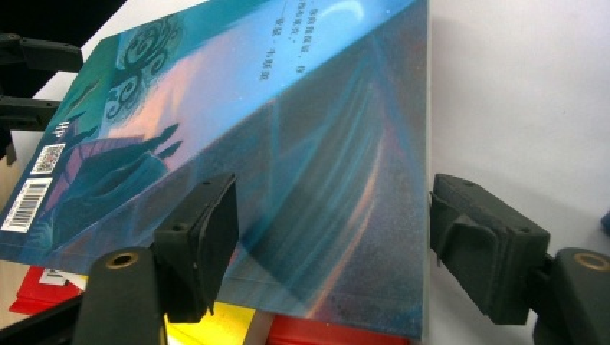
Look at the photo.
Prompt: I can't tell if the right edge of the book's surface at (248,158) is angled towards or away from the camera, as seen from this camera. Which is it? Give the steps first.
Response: Normal (right, down, forward): (-0.37, -0.41, -0.83)
Result: towards the camera

